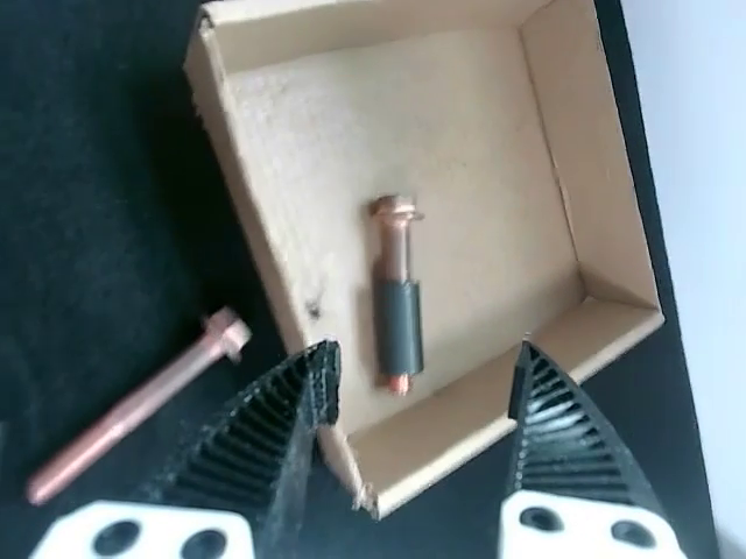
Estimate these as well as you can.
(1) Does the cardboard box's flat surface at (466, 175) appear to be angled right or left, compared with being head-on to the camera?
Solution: right
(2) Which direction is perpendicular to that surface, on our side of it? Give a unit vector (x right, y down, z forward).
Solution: (0.52, 0.00, -0.85)
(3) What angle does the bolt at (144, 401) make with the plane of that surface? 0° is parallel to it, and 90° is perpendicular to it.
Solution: 5 degrees
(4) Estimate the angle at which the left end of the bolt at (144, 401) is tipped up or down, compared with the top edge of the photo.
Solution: 39 degrees down
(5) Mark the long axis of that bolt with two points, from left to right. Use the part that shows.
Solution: (26, 498) and (243, 322)
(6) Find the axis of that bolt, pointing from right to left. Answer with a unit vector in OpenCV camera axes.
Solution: (-0.71, 0.62, -0.32)
